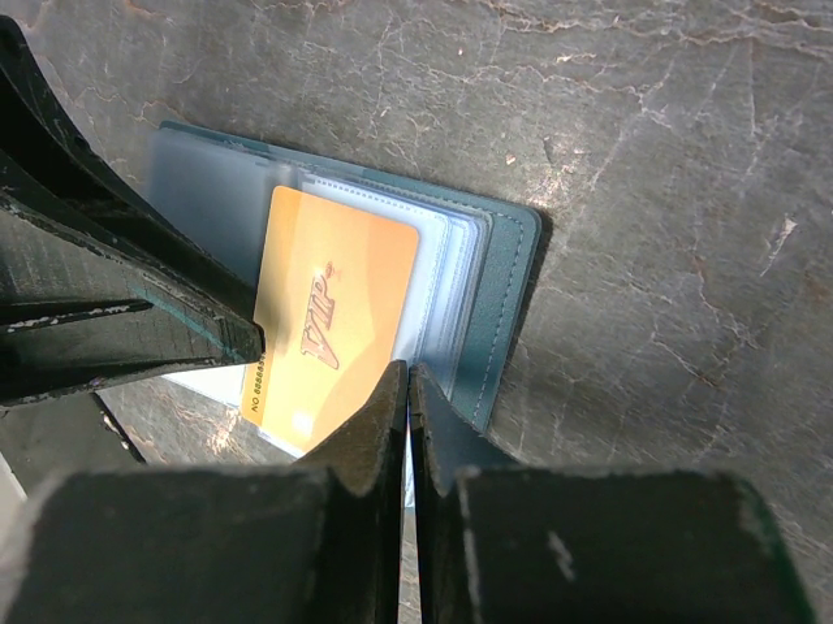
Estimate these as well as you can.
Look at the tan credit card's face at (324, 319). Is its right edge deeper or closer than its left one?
Closer.
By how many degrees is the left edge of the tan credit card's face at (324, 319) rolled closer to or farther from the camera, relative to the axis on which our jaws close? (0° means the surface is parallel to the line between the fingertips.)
Farther by 27°.
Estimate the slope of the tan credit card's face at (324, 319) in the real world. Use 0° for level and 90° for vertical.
5°.
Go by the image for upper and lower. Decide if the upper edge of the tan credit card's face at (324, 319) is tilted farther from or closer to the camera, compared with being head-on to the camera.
Closer.
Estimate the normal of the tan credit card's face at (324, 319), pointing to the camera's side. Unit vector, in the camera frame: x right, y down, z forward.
x=-0.44, y=0.16, z=-0.89
